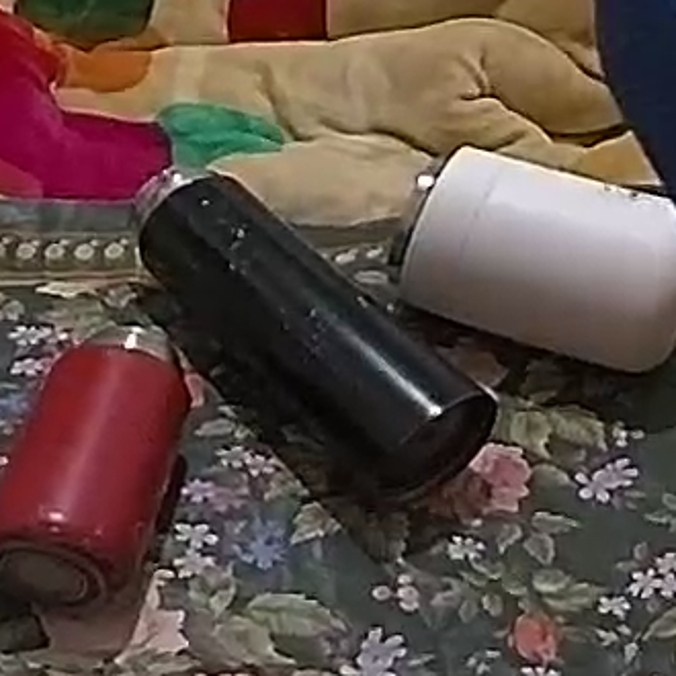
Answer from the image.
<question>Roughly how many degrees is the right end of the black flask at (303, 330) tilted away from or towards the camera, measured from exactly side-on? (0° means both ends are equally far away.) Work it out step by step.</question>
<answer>Ends: right (463, 467); left (148, 185)
Axis, left to right (right, down, forward): x=0.62, y=0.58, z=-0.53
Result: 35° towards</answer>
